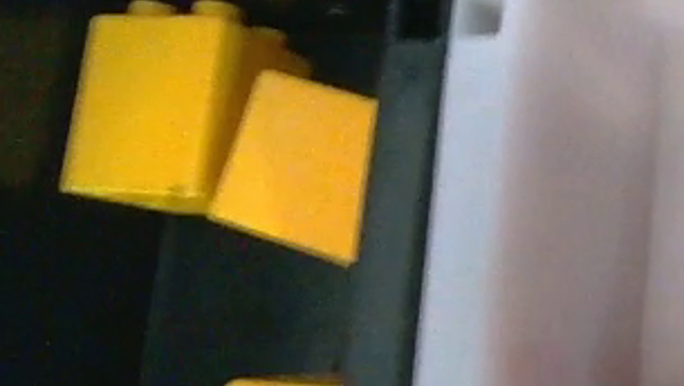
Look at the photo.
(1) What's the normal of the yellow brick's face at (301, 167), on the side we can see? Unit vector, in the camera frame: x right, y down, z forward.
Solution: [-0.55, -0.14, -0.83]
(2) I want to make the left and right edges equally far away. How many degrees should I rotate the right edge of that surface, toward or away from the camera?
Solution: Turn it away from the camera by 36 degrees.
